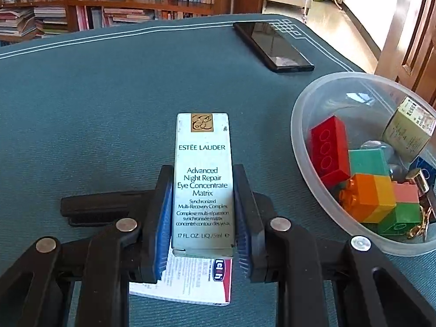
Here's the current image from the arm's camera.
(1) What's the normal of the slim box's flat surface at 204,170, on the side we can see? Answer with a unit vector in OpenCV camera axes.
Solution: [0.06, -0.43, -0.90]
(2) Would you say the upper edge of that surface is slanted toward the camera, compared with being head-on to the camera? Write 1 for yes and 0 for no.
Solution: 0
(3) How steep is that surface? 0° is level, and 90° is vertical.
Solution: 13°
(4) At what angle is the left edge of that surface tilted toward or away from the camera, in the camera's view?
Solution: toward by 1°
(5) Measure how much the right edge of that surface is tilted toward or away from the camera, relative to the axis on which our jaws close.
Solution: toward by 1°
